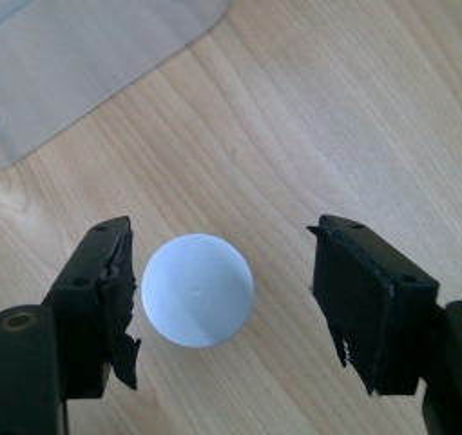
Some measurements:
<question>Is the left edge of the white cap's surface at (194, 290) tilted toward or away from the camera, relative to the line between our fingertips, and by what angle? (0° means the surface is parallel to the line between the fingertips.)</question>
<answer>away from the camera by 4°</answer>
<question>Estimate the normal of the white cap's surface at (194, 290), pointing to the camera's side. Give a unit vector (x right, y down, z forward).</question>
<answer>[0.05, -0.12, -0.99]</answer>
